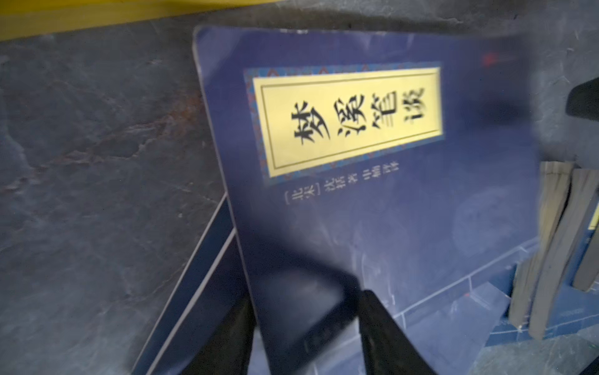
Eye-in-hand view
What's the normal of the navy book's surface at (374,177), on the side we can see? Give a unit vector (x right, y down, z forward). (0.35, 0.11, -0.93)
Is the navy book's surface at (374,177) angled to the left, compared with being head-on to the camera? No
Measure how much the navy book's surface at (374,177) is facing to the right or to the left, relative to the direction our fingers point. 22° right
